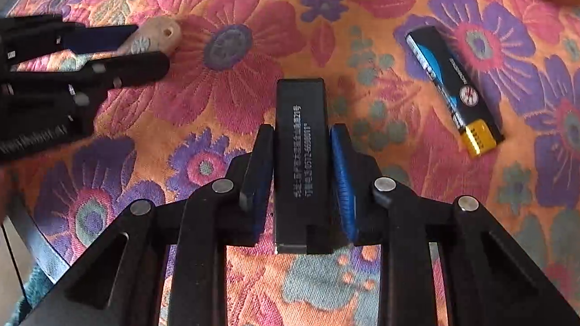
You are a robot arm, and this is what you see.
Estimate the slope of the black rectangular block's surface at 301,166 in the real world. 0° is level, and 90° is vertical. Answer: 5 degrees.
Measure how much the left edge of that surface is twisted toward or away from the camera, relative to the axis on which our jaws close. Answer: Toward the camera by 1 degree.
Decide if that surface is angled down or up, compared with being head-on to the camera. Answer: Up.
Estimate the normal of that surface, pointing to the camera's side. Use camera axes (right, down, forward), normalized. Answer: (-0.01, -0.33, -0.95)
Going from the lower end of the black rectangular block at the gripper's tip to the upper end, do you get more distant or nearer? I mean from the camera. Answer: More distant.
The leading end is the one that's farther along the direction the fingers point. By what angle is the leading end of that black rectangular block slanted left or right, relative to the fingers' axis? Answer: 0 degrees.
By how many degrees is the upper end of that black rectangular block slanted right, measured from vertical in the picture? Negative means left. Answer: 0
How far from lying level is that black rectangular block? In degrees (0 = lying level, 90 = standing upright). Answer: 4 degrees.
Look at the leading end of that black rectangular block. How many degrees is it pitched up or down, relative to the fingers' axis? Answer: Up by 35 degrees.
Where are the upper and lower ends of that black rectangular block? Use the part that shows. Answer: 301,79 and 302,254
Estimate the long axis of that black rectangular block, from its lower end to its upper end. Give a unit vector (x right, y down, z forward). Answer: (0.02, -0.94, 0.33)
